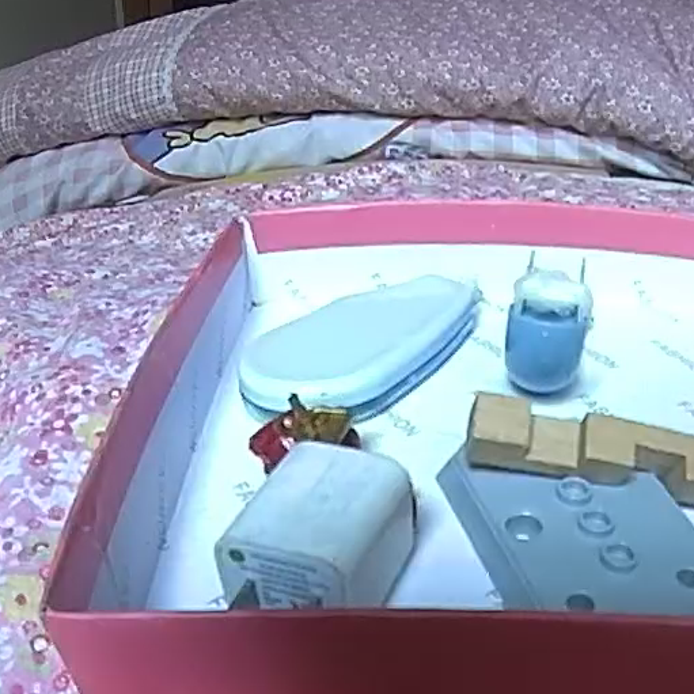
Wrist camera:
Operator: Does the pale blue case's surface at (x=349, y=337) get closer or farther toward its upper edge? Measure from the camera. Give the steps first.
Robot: Normal (right, down, forward): x=-0.07, y=-0.88, z=-0.47
Result: Farther
